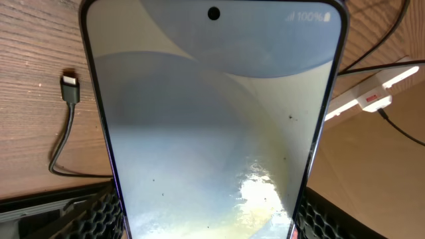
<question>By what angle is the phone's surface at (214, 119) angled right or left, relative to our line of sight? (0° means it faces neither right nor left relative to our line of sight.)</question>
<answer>Left by 1 deg</answer>
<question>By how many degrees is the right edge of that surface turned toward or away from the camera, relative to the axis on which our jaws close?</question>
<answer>Toward the camera by 1 deg</answer>
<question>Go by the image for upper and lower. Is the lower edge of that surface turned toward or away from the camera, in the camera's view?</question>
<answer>Away from the camera</answer>
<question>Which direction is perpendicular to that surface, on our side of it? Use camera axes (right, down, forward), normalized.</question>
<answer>(-0.02, 0.43, -0.90)</answer>
